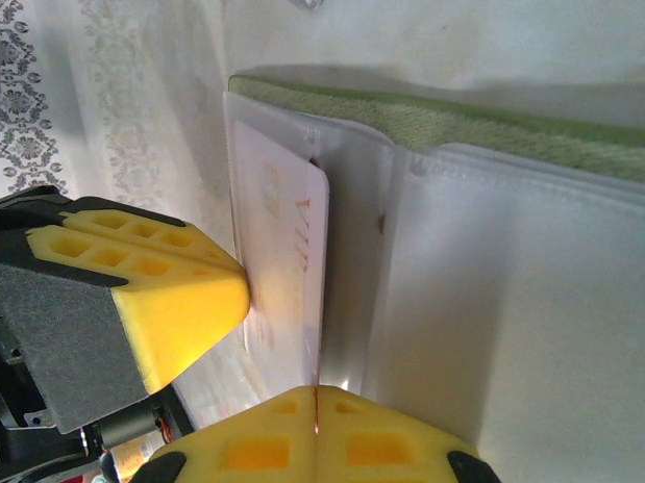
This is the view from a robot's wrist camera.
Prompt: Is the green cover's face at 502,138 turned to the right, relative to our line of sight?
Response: no

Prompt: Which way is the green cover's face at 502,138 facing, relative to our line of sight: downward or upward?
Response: down

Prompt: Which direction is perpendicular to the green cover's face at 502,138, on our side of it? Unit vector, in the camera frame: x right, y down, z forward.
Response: [-0.81, 0.32, -0.49]

